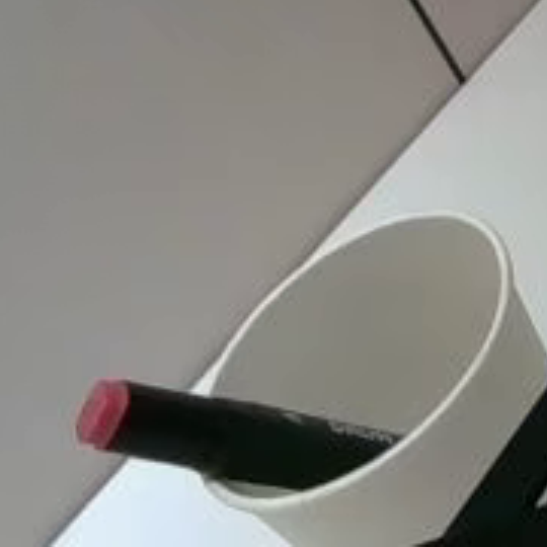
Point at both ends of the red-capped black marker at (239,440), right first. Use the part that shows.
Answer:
(390,466) and (80,412)
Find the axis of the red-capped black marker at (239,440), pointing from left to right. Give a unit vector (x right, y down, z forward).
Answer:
[0.88, 0.27, 0.38]
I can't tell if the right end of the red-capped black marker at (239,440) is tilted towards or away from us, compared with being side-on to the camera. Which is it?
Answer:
away
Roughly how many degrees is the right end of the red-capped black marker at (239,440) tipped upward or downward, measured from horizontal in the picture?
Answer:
10° down
